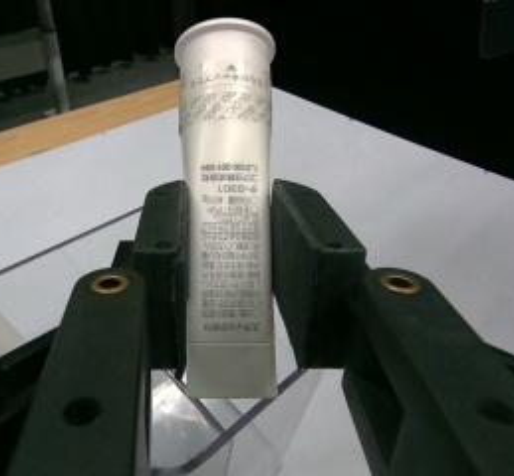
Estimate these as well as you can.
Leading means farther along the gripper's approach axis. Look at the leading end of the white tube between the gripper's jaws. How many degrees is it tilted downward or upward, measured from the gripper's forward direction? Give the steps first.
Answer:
Ends: upper x=223, y=18; lower x=235, y=397
Axis, lower to upper (right, down, forward): [-0.04, -1.00, 0.08]
Fingers: [-0.13, -0.32, 0.94]
Result: up by 66 deg
